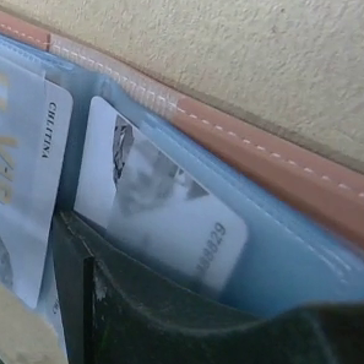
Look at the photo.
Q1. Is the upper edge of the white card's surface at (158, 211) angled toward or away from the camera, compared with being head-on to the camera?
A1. Toward

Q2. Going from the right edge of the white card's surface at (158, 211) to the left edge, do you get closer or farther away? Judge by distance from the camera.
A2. Farther away

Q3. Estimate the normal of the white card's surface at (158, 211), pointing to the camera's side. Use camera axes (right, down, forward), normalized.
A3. [-0.59, 0.26, -0.76]

